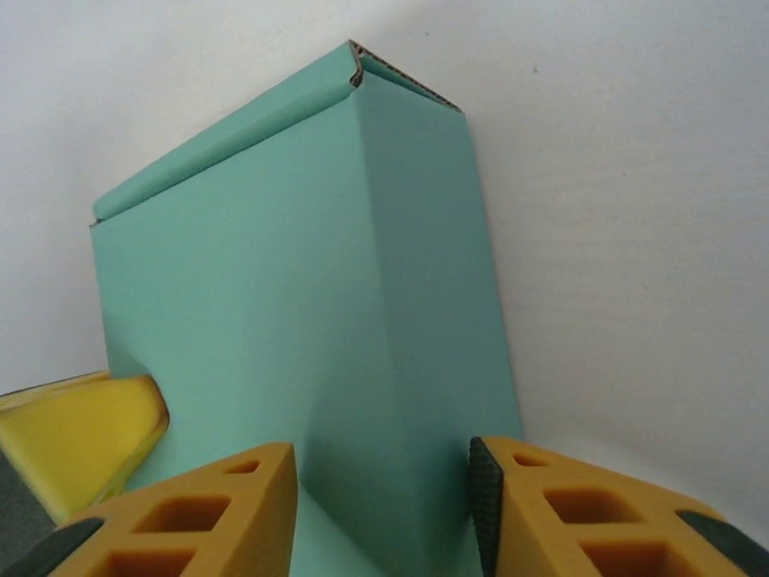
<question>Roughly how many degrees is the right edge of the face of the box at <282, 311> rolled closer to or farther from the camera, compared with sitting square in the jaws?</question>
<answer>37 deg closer to the camera</answer>
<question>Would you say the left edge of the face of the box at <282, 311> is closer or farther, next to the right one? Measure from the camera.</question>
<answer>Farther</answer>
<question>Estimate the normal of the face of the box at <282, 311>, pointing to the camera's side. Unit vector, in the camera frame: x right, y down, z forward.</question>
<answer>[-0.61, 0.07, -0.79]</answer>
